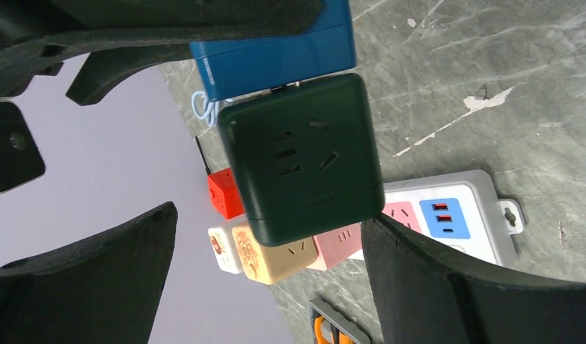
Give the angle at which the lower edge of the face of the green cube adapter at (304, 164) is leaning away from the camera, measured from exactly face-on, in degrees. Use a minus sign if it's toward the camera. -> 12
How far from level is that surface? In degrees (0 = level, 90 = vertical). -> 61 degrees
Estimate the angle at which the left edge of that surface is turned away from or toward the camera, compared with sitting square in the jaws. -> 7 degrees toward
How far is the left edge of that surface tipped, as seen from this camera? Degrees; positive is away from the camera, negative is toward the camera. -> -11
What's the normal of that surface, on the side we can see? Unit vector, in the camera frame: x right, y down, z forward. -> [0.15, 0.22, -0.96]
